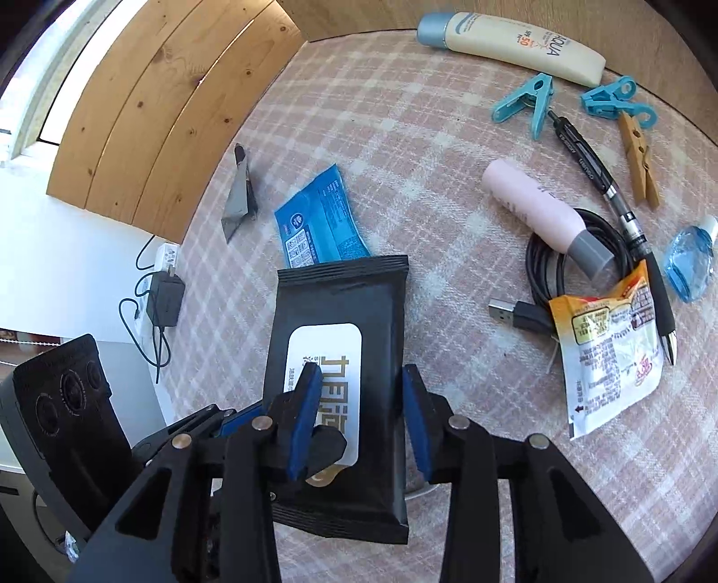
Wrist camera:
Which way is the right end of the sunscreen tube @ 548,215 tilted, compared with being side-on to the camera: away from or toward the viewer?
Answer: Toward.
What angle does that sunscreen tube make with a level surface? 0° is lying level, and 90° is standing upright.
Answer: 4°.
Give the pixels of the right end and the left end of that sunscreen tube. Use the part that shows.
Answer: 602,272 and 488,166
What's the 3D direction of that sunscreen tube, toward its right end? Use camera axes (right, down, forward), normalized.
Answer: [0.46, 0.73, -0.51]
